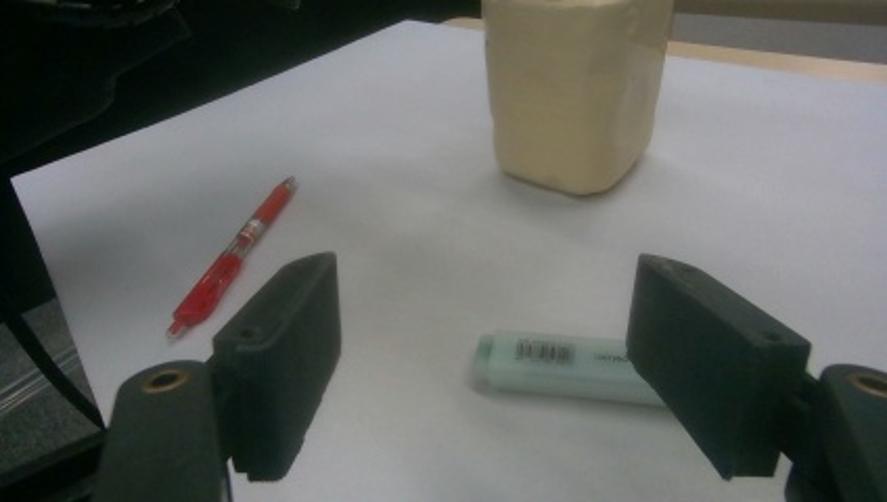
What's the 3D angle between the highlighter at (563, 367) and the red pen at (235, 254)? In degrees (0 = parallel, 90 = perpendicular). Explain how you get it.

Ends: right (662, 380); left (474, 356)
Axis, left to right (right, down, forward): (0.96, 0.06, -0.29)
Other ends: upper (292, 177); lower (173, 339)
Other axis, lower to upper: (0.17, -0.67, 0.73)
Result: 85 deg

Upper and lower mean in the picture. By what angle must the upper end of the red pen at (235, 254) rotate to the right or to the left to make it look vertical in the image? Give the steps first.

Ends: upper (292, 177); lower (173, 339)
Result: turn it 37 deg left

